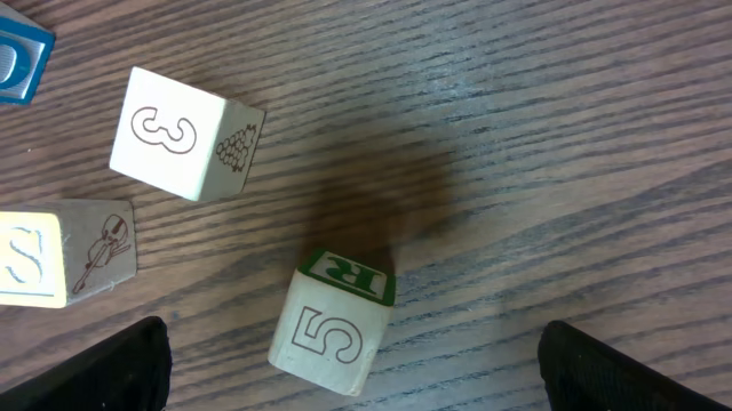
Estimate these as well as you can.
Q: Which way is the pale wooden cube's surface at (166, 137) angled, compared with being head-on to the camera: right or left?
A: left
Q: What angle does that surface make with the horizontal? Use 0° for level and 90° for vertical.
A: 1°
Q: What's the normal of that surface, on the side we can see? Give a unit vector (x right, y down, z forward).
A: (-0.11, 0.15, -0.98)
